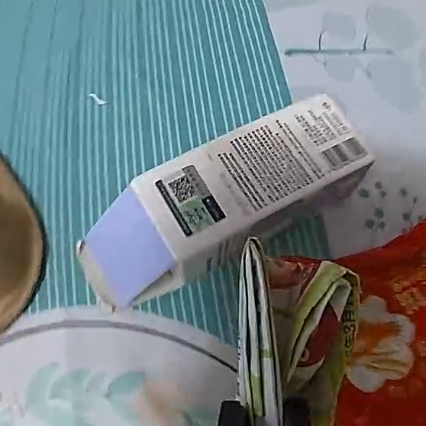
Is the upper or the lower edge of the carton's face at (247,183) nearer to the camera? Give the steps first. Normal (right, down, forward): [0.03, -0.43, -0.90]
Result: Lower
